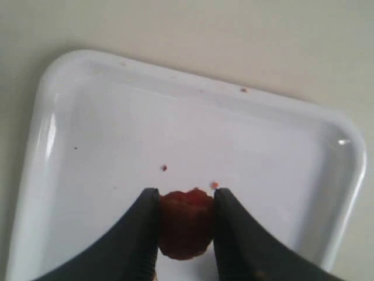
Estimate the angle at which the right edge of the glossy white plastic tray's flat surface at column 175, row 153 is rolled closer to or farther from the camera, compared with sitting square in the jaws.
8 degrees closer to the camera
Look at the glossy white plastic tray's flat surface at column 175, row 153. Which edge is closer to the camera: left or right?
The right edge
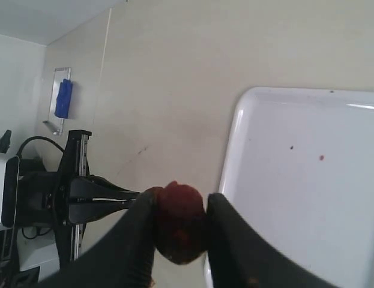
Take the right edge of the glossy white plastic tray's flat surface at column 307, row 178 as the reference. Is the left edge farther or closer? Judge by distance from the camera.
Farther
